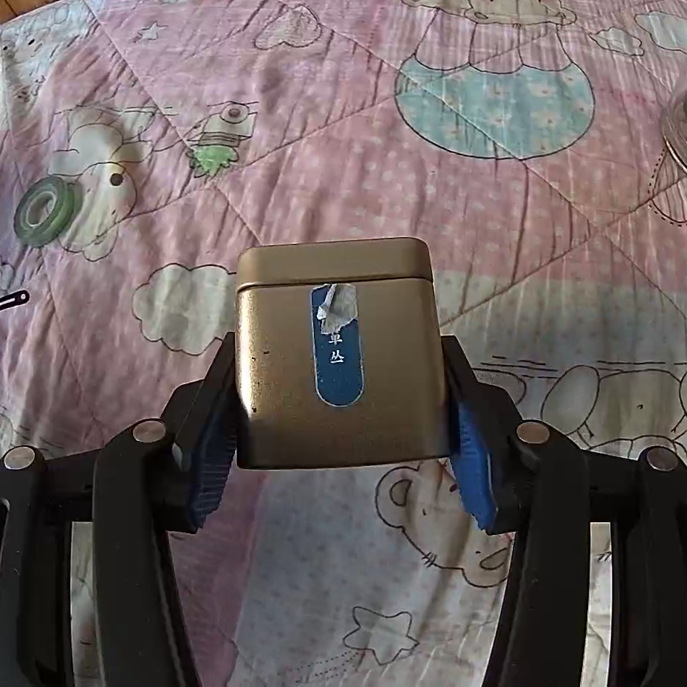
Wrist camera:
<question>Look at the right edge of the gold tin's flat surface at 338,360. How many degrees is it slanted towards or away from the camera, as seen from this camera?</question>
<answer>Towards by 4°.</answer>
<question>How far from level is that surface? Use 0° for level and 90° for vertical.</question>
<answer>7°.</answer>
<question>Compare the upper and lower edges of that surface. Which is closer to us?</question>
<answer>Lower.</answer>
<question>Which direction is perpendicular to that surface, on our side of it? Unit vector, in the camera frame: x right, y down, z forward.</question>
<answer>[-0.06, -0.18, -0.98]</answer>
